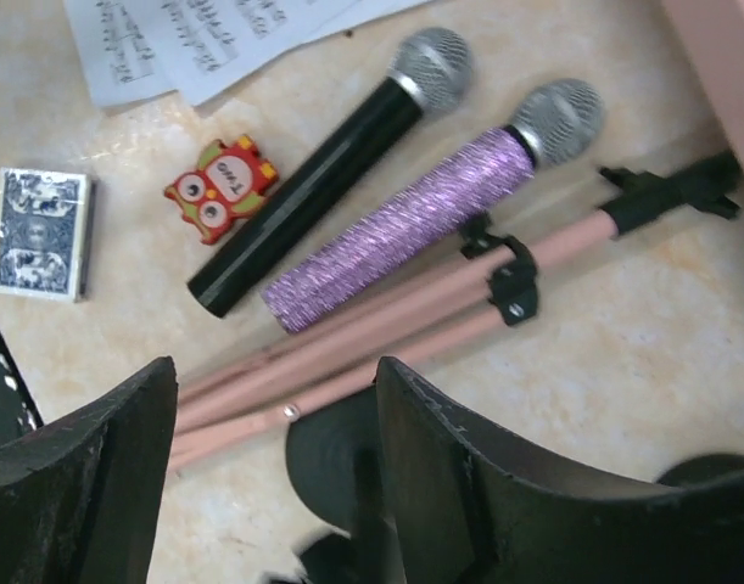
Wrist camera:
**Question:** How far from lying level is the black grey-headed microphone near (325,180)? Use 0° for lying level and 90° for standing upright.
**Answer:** 3 degrees

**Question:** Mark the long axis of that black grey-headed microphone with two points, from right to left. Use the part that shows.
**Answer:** (464,41) and (201,304)

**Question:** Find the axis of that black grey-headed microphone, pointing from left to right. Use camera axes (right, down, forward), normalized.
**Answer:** x=0.72, y=-0.69, z=-0.03

